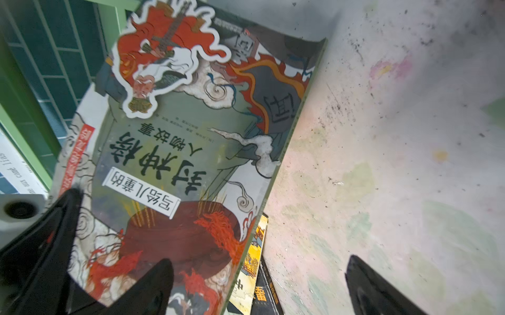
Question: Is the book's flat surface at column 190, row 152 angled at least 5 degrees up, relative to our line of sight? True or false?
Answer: true

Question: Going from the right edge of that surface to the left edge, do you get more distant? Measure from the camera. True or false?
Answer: true

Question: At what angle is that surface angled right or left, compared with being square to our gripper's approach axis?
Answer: 6 degrees left

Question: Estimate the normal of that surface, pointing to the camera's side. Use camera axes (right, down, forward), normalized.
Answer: (-0.11, -0.19, -0.97)

